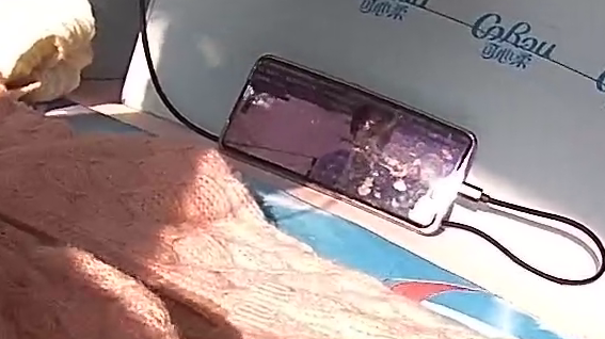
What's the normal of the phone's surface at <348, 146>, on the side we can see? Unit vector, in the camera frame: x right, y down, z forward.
(-0.22, -0.15, -0.96)
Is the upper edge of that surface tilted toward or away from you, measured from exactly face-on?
Away
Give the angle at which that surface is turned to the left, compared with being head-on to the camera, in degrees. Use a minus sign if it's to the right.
10
